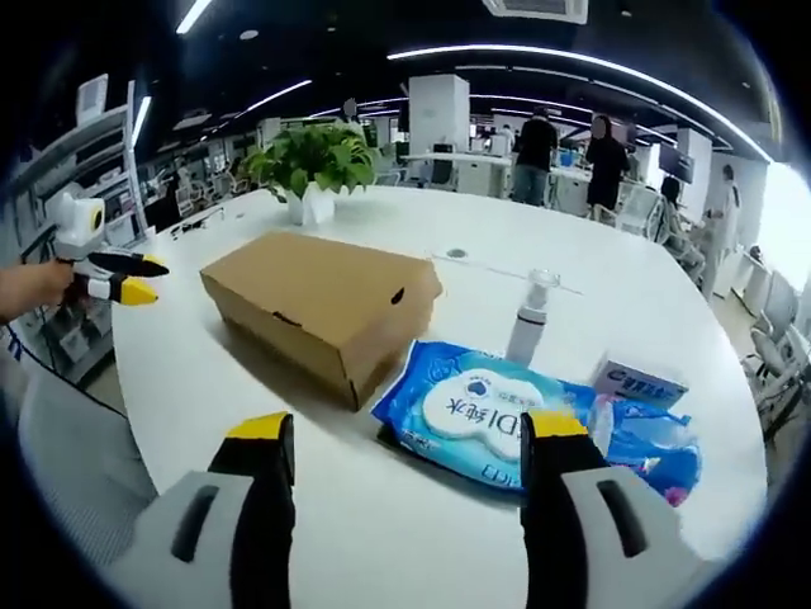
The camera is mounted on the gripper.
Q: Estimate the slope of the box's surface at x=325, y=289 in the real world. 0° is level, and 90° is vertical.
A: 2°.
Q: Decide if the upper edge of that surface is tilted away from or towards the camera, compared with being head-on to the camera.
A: Away.
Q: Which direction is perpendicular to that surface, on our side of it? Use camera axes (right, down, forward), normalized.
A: x=-0.04, y=-0.79, z=-0.61
